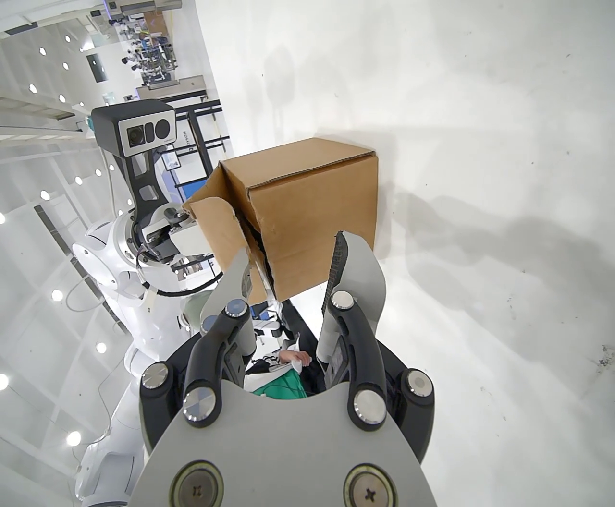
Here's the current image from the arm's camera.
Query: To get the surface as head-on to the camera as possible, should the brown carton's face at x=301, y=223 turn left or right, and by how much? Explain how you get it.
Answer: Normal (right, down, forward): (0.40, 0.49, -0.78)
Result: turn it 24° left
